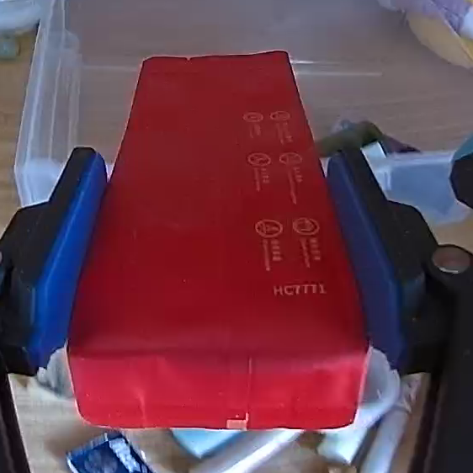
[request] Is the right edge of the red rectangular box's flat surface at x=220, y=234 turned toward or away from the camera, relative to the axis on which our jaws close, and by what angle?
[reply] Toward by 1°
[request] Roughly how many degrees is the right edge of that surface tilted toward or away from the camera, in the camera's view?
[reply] Toward by 1°
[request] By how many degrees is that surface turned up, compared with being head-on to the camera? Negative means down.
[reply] 45
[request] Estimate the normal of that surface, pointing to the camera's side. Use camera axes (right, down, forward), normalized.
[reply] [0.01, -0.71, -0.71]
